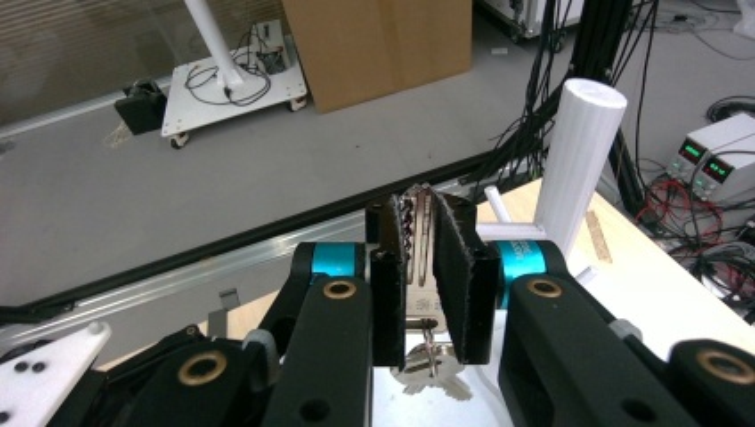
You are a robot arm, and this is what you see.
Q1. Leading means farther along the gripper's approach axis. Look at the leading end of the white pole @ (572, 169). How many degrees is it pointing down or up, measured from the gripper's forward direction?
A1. 56° down

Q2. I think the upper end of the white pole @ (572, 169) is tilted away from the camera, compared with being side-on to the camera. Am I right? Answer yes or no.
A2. no

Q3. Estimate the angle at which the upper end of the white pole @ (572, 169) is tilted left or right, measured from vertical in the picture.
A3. 16° right

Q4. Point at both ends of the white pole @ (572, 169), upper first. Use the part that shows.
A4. (597, 80) and (548, 250)

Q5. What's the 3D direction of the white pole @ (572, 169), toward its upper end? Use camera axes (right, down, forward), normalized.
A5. x=-0.18, y=-0.61, z=-0.77

